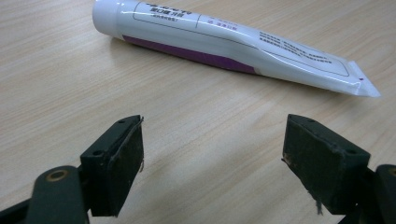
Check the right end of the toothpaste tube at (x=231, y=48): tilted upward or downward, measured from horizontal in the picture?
Downward.
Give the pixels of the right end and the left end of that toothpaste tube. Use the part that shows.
(x=384, y=87) and (x=93, y=14)
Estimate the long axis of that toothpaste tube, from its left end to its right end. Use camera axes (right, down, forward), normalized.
[0.96, 0.26, -0.07]
